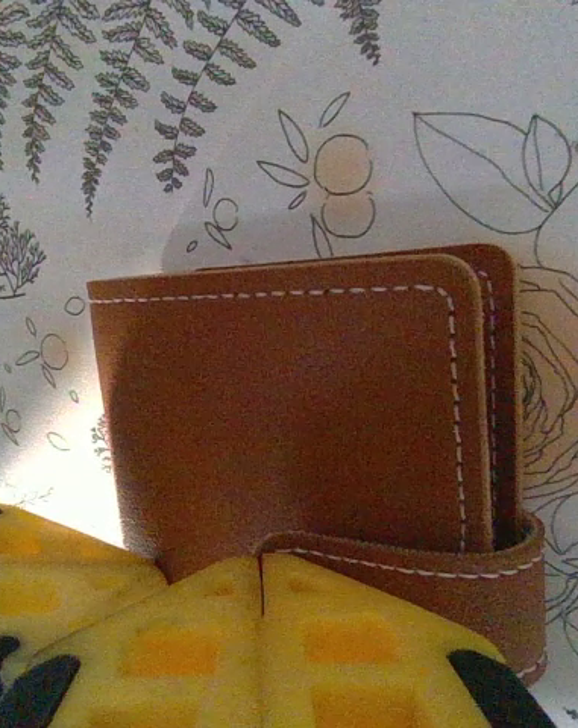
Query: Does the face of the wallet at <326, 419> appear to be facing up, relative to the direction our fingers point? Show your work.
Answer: Normal (right, down, forward): x=-0.49, y=0.23, z=-0.84
Fingers: x=-0.06, y=-0.42, z=0.90
Result: yes
